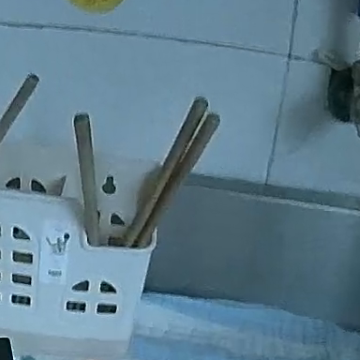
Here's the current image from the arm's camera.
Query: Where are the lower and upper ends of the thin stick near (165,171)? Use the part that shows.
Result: (125,245) and (203,97)
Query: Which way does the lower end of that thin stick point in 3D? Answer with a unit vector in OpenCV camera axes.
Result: [-0.34, 0.57, 0.75]
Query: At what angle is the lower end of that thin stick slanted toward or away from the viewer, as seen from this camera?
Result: away by 50°
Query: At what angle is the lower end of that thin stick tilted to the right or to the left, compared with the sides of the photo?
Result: left by 28°
